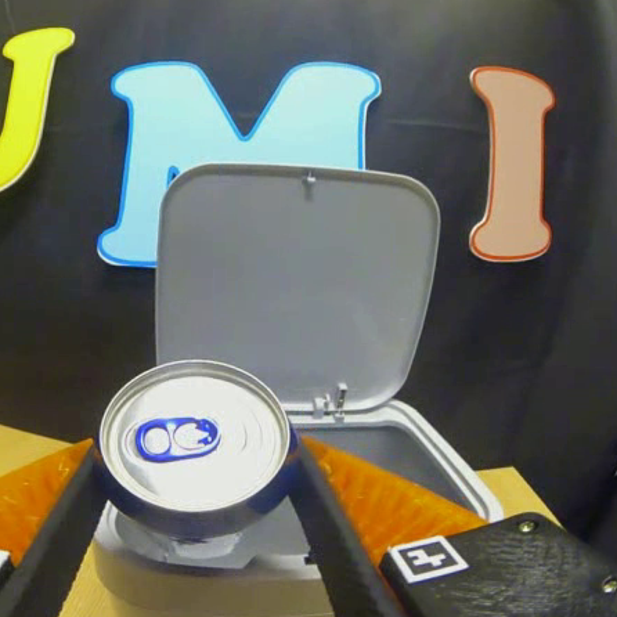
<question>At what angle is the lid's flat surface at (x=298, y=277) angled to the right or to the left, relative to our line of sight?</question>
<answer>8° to the right</answer>
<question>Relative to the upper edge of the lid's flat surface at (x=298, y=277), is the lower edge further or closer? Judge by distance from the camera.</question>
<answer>further</answer>
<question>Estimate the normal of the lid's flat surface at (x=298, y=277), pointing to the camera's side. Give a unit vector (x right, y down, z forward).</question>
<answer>[0.15, 0.37, -0.92]</answer>
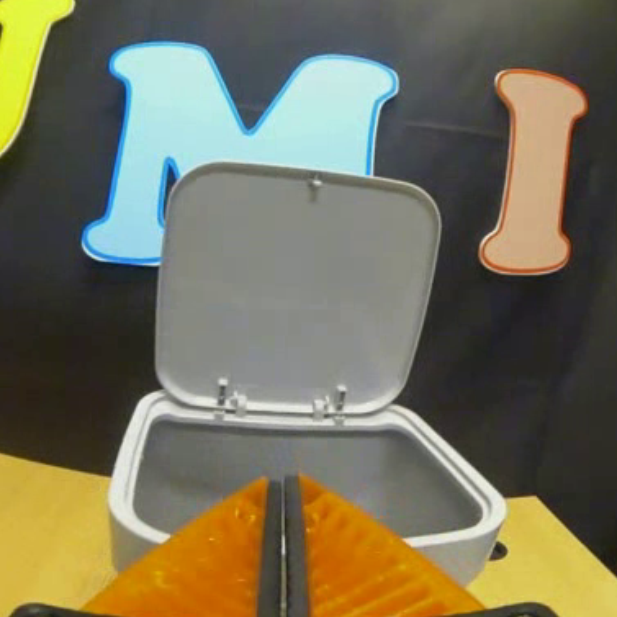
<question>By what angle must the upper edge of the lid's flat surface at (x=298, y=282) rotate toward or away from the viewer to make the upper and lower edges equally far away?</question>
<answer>turn it 17° away from the viewer</answer>
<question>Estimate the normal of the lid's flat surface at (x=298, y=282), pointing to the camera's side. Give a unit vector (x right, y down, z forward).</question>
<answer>[0.16, 0.34, -0.93]</answer>
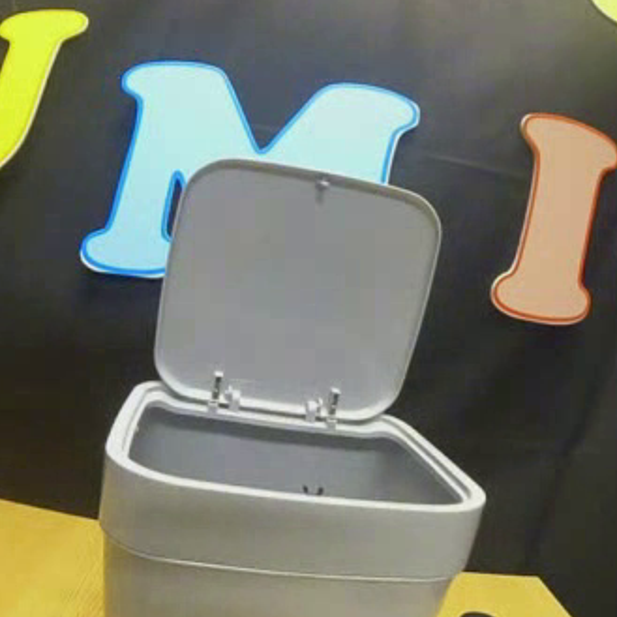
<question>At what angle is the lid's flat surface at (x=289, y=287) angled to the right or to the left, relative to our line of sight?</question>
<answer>6° to the right</answer>
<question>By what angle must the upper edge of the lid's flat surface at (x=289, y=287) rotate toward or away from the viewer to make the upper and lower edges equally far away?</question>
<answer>turn it 9° away from the viewer</answer>
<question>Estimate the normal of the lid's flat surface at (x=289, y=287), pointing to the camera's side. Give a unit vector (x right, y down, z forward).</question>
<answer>[0.13, 0.20, -0.97]</answer>
